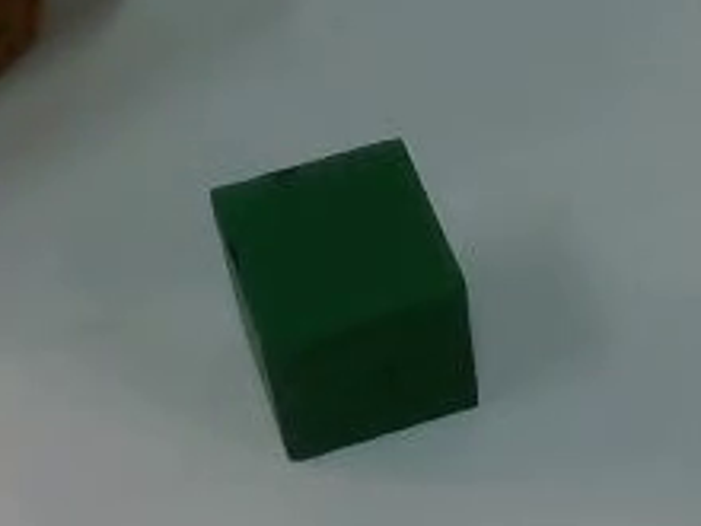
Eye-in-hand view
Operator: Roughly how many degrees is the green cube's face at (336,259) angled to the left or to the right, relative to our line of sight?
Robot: 8° to the left
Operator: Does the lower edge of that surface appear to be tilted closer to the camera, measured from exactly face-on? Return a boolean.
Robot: True
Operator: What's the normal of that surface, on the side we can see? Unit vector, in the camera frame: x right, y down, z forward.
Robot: (-0.11, -0.62, -0.78)
